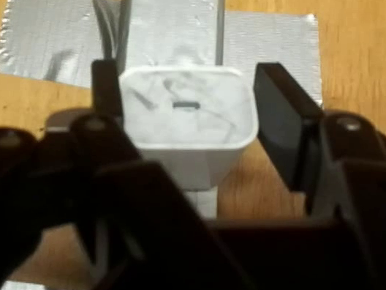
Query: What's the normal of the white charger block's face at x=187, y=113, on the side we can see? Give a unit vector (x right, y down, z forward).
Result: (0.08, -0.32, -0.94)
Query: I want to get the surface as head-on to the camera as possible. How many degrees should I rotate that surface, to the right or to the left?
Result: turn it left by 4 degrees
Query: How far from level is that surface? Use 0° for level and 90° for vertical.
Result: 8 degrees
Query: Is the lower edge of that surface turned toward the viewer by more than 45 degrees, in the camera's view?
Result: no
